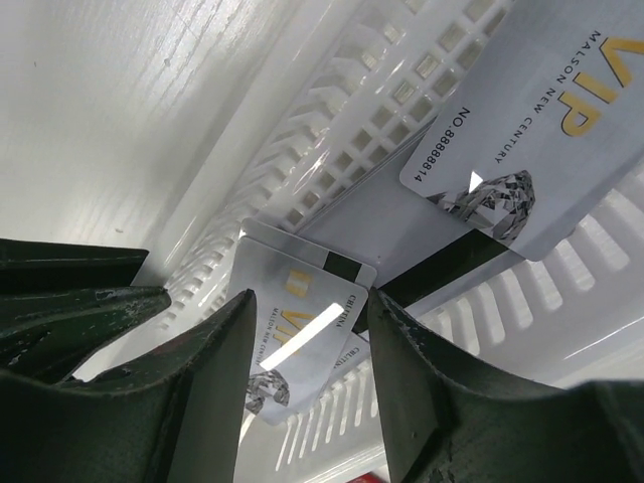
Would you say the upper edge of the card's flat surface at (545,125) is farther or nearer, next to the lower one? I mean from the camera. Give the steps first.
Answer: Normal (right, down, forward): x=-0.23, y=0.44, z=-0.87
Result: nearer
